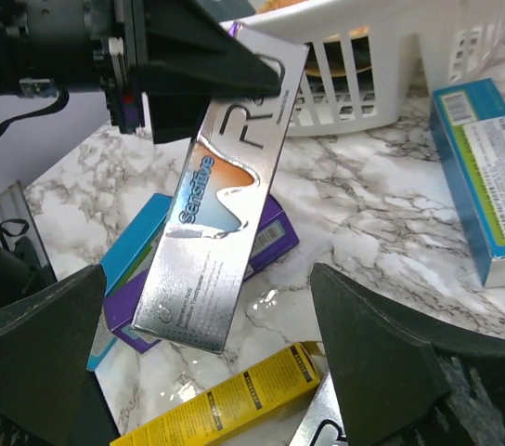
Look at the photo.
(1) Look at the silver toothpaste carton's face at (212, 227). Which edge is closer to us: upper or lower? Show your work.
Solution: Normal (right, down, forward): [0.17, -0.22, -0.96]
Result: the lower edge
